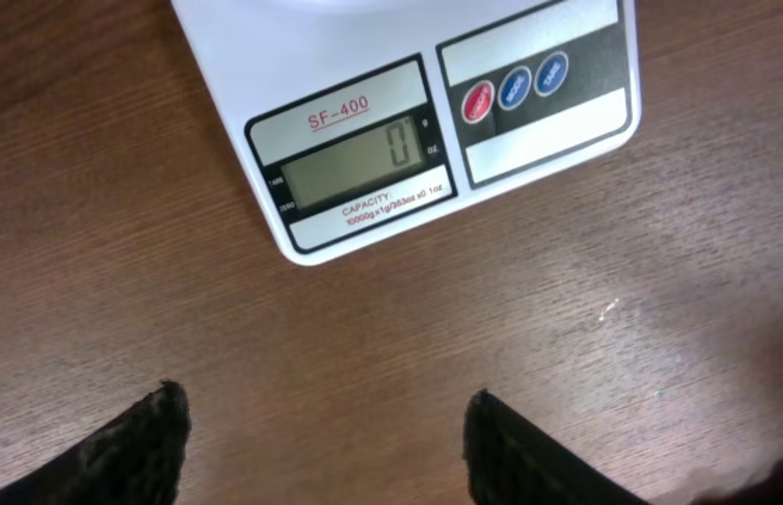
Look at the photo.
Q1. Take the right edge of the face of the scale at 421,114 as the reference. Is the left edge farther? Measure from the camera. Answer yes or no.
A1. no

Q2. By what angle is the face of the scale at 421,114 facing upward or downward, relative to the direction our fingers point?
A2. up by 5°

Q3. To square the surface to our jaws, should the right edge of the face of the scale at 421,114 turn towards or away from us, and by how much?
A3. turn it towards us by 6°

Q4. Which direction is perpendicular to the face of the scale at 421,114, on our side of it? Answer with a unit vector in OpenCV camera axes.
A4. x=0.22, y=0.35, z=-0.91

